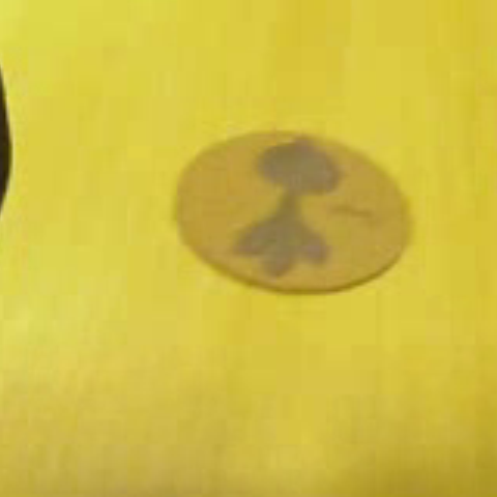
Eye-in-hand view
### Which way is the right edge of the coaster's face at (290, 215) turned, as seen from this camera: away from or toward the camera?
away

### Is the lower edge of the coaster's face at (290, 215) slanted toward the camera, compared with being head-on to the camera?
yes

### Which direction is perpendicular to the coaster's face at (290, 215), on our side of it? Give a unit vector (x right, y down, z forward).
(0.17, -0.52, -0.84)

